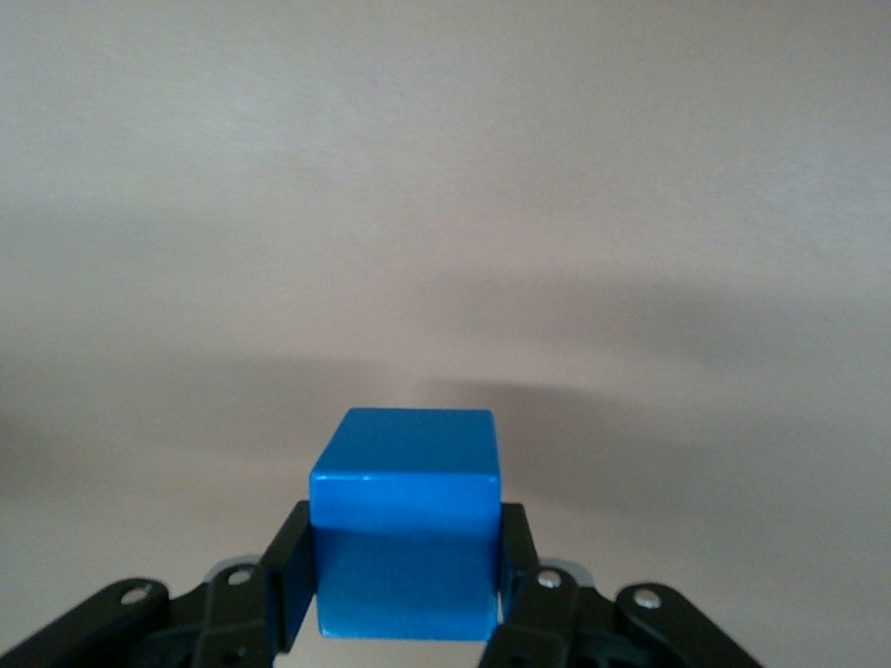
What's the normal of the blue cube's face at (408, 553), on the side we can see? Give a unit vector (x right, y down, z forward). (-0.04, 0.17, -0.98)
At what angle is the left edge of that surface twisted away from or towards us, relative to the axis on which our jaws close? 3 deg away
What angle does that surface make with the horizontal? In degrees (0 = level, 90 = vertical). 3 deg
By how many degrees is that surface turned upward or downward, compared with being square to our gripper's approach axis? 4 deg down
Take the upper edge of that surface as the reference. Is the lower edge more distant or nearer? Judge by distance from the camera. more distant
